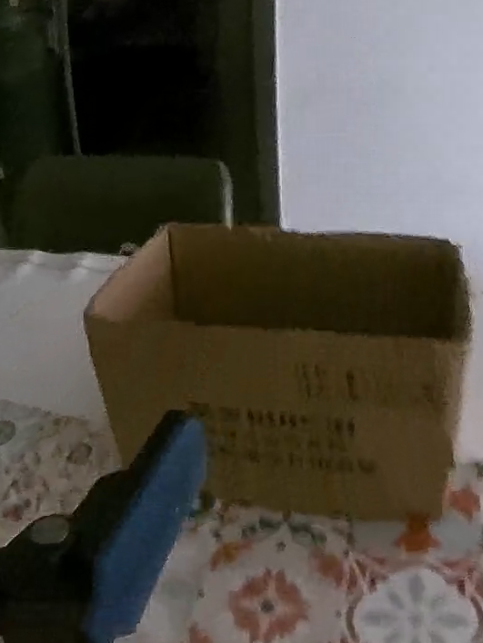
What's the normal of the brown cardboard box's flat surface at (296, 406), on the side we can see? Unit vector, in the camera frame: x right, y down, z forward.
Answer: (-0.28, 0.52, -0.80)
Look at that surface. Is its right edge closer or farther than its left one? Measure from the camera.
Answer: Closer.
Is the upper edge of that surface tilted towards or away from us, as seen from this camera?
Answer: Towards us.
